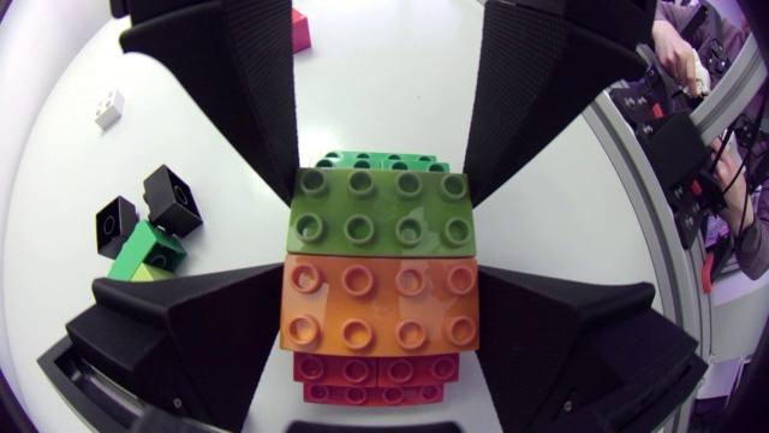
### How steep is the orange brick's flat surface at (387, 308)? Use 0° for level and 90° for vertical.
3°.

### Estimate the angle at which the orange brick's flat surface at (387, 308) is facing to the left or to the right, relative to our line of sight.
3° to the right.

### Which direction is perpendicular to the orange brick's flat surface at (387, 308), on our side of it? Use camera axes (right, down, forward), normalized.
[0.03, -0.31, -0.95]

